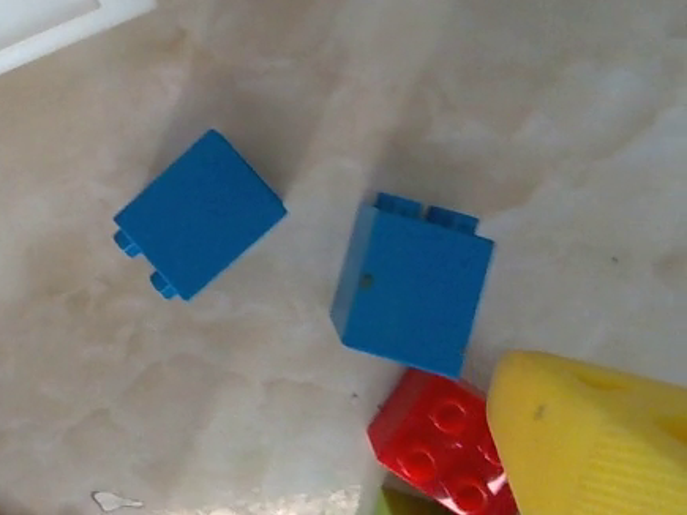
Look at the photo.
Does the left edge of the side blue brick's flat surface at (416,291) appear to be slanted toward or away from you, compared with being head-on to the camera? Toward
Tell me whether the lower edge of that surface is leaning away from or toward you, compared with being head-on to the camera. Away
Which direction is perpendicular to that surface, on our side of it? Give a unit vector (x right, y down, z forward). x=0.13, y=0.12, z=-0.98
